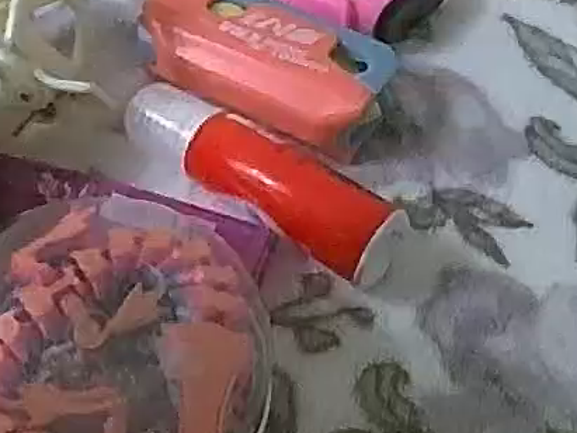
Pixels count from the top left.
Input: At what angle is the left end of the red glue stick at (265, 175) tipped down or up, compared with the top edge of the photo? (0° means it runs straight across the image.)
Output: 31 deg up.
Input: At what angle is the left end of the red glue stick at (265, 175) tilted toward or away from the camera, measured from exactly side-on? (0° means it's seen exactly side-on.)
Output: 27 deg away.
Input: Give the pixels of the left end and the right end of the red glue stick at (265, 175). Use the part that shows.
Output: (132, 99) and (394, 258)
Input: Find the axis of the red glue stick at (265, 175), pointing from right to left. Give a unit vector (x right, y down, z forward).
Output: (-0.77, -0.49, 0.41)
